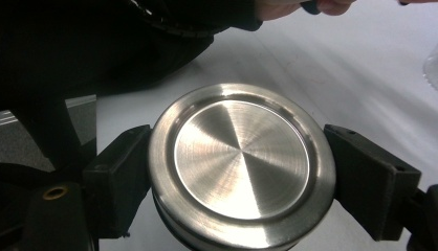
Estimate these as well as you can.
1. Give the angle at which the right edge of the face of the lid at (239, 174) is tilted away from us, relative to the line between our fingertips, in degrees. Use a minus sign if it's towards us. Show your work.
Normal (right, down, forward): (0.04, -0.54, -0.84)
Line between the fingertips: (1.00, 0.01, 0.02)
Result: 1
